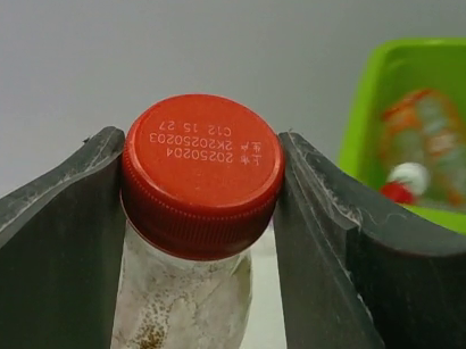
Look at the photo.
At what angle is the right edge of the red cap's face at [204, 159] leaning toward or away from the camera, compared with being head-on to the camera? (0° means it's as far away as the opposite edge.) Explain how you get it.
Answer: Normal (right, down, forward): x=0.15, y=-0.59, z=-0.79
Result: 8 deg away from the camera
